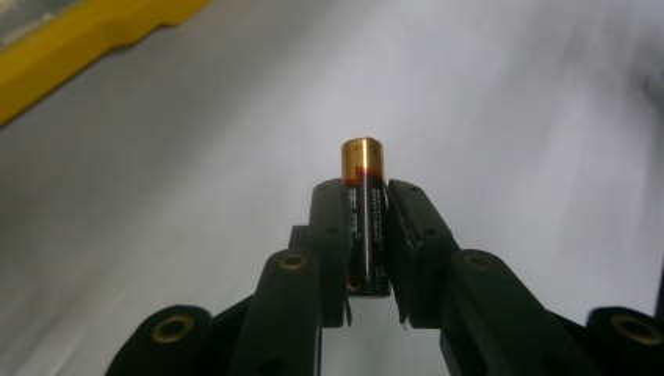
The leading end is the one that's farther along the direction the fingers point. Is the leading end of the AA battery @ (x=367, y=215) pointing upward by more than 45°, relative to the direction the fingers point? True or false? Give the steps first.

Ends: upper (x=365, y=138); lower (x=369, y=295)
Axis, lower to upper (right, down, forward): [-0.01, -0.99, 0.14]
Fingers: [0.00, -0.30, 0.95]
Result: True.

